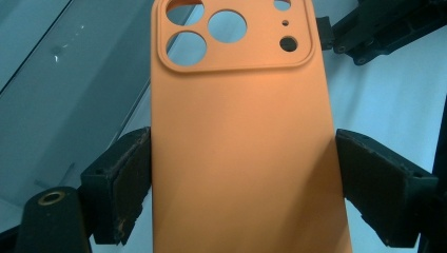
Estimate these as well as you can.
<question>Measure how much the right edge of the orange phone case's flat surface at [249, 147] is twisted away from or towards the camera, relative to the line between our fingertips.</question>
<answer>2 degrees away</answer>
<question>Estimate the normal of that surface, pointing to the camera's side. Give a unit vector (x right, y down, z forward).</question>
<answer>(0.03, -0.16, -0.99)</answer>
